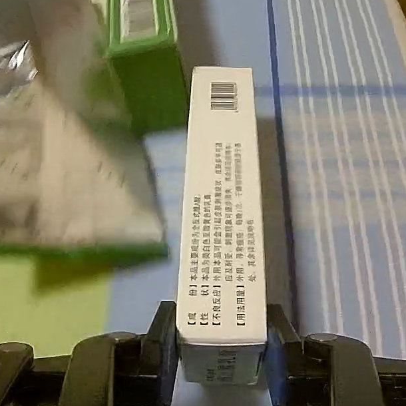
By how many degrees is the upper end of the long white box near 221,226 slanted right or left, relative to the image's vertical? 1° right.
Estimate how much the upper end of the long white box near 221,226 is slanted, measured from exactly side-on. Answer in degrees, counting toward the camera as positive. -41
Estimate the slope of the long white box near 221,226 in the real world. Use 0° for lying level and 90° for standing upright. 8°.
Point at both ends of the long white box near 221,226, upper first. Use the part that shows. 223,66 and 219,385
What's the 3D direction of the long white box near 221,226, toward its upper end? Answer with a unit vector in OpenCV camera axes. x=0.03, y=-0.78, z=0.63
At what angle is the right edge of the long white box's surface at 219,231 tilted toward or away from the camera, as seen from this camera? 2° toward.
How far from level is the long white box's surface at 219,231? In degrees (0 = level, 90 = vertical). 9°.
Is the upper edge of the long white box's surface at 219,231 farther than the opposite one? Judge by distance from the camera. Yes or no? Yes.
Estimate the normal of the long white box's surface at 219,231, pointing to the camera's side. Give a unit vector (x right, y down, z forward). x=-0.05, y=-0.63, z=-0.77
